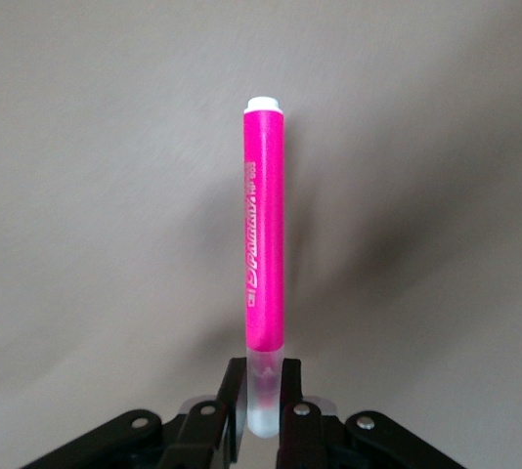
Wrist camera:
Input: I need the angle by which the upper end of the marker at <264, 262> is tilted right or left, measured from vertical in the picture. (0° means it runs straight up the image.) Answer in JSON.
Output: {"direction": "none", "degrees": 0}
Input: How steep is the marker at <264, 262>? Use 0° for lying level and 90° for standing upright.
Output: 3 degrees
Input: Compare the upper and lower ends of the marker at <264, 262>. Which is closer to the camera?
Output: The upper end
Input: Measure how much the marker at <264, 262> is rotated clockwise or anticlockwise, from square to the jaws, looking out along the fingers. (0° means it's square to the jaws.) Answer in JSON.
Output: {"direction": "clockwise", "degrees": 1}
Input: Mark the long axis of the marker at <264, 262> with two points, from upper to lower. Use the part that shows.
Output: <263, 97> and <265, 437>
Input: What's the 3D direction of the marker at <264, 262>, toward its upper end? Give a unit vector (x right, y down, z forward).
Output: x=-0.01, y=-0.99, z=-0.14
